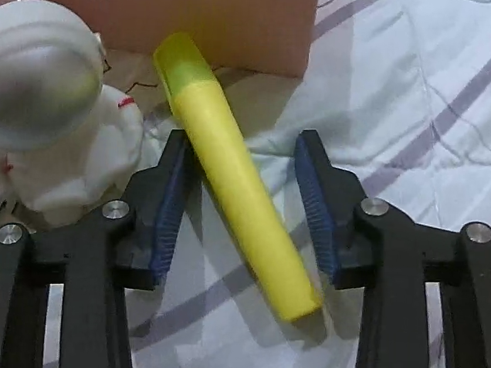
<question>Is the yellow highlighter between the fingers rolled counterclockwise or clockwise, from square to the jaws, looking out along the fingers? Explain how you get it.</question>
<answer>Ends: upper (170,35); lower (302,316)
Axis, lower to upper (right, down, forward): [-0.42, -0.89, 0.20]
Fingers: [-0.01, -0.59, 0.81]
Result: counterclockwise</answer>
